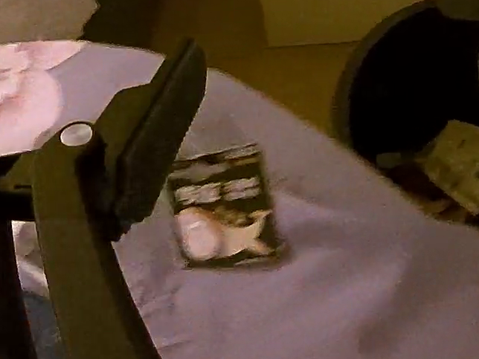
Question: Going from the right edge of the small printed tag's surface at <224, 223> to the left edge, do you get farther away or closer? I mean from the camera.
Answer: farther away

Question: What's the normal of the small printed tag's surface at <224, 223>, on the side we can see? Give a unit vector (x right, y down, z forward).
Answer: [-0.30, -0.12, -0.95]

